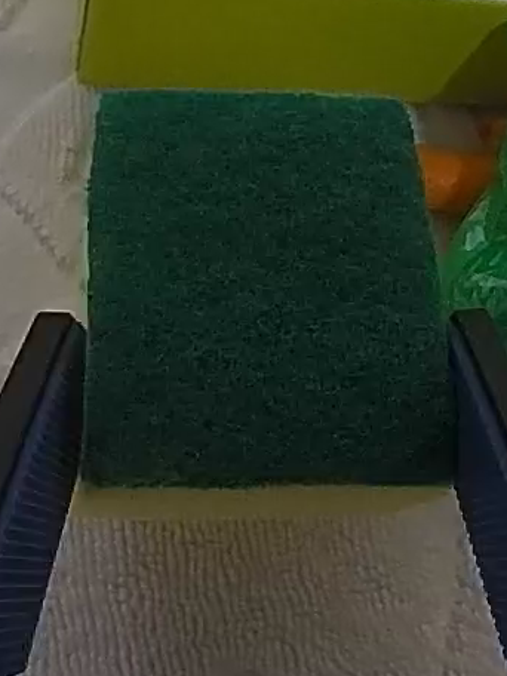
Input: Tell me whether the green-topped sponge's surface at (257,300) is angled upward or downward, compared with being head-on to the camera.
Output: up
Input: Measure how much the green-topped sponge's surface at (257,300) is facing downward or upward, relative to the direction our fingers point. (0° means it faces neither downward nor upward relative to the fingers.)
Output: 42 degrees up
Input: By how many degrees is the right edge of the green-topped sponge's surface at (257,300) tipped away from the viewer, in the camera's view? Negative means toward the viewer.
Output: 5
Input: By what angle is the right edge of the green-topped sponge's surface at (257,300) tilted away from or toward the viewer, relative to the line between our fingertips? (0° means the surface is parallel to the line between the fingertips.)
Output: 4 degrees away
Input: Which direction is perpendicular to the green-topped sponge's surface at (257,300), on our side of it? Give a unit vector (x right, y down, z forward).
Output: (0.08, -0.21, -0.97)
